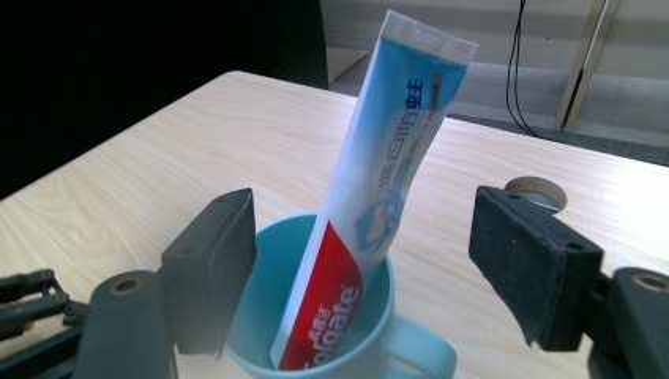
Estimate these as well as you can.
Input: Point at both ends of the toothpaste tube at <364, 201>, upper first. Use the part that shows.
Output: <435, 26> and <293, 375>
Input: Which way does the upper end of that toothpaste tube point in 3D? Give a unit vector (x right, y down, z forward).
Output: (0.32, -0.87, -0.37)
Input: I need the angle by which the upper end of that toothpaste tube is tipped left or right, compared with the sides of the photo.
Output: 22° right
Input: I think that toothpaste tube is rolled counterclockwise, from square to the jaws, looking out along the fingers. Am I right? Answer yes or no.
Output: no
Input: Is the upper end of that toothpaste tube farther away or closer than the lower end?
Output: closer
